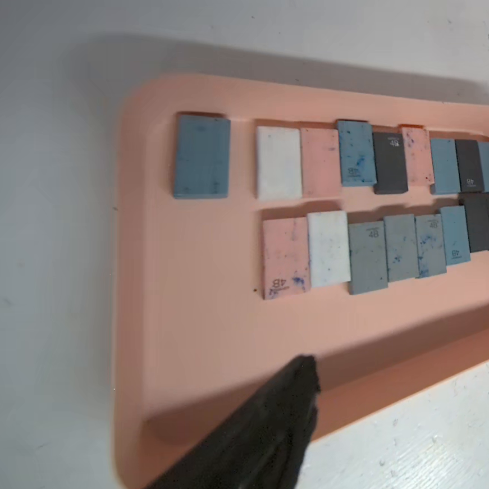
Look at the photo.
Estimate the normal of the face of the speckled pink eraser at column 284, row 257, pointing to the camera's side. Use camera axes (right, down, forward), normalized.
(0.06, -0.03, -1.00)
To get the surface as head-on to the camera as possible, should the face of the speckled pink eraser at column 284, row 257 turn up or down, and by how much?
0 degrees.
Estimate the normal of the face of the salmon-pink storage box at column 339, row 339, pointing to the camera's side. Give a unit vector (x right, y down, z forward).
(0.10, 0.01, -0.99)
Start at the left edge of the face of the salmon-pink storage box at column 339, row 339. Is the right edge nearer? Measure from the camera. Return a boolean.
False
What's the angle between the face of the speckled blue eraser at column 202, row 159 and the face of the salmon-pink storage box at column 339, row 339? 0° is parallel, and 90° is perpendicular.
6 degrees.
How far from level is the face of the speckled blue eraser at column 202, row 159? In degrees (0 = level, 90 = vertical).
3 degrees.
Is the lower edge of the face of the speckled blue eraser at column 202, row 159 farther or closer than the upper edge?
Closer.
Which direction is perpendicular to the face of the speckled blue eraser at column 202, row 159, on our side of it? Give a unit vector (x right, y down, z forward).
(0.08, -0.10, -0.99)
